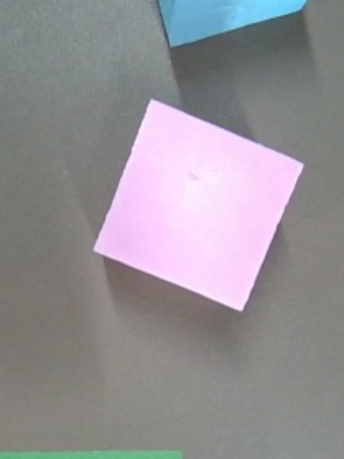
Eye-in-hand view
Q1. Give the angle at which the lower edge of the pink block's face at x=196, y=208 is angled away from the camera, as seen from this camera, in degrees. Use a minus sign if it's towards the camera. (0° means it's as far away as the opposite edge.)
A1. -5

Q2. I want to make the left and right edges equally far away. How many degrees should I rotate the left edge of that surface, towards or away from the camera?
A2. Turn it 4° away from the camera

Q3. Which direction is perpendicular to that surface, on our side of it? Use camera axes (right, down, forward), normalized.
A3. x=0.03, y=-0.06, z=-1.00

